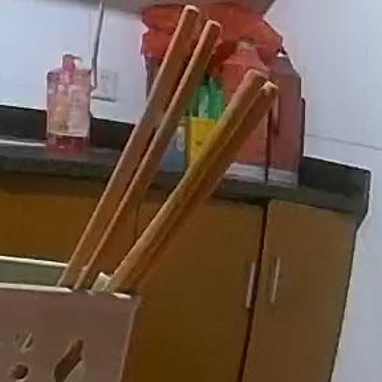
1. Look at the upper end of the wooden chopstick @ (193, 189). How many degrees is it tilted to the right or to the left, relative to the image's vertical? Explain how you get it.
Ends: upper (268, 78); lower (111, 298)
Result: Right by 36°
